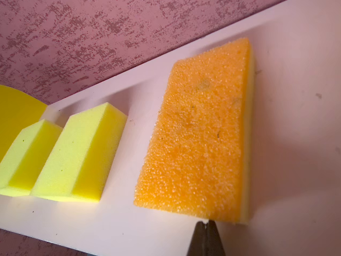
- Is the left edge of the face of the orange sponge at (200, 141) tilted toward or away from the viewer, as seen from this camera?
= Away
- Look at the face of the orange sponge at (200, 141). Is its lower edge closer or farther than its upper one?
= Closer
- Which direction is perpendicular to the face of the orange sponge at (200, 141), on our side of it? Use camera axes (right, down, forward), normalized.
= [-0.57, -0.46, -0.68]
